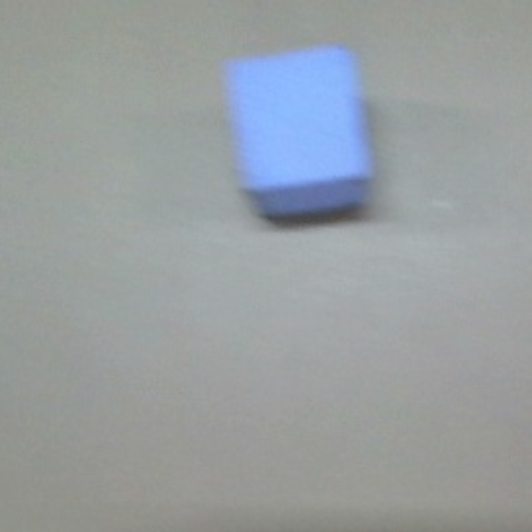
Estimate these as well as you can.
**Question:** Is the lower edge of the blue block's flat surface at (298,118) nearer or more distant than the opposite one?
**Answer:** Nearer

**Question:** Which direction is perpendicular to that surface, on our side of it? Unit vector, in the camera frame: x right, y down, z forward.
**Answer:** [-0.14, -0.12, -0.98]

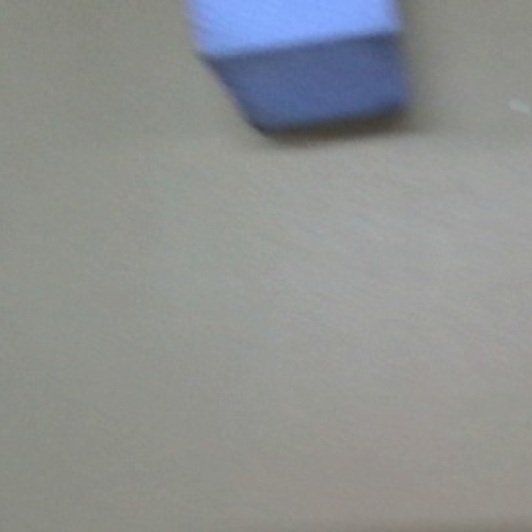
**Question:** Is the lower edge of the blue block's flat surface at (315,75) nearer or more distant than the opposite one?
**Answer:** More distant

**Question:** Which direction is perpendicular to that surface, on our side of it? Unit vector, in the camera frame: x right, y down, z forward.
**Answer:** [0.15, 0.96, -0.23]

